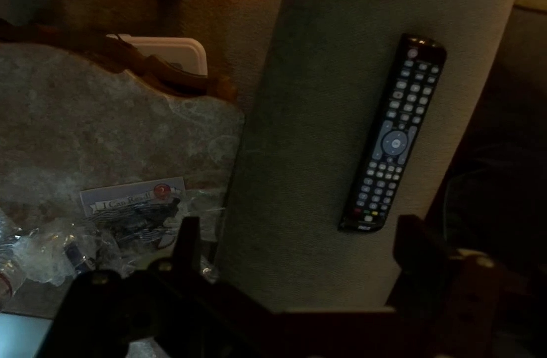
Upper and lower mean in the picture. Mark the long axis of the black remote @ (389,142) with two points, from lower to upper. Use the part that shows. (358,235) and (425,37)
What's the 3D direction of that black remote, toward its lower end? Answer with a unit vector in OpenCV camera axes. [-0.24, 0.94, 0.23]
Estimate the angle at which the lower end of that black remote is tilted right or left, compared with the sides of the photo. 19 deg left
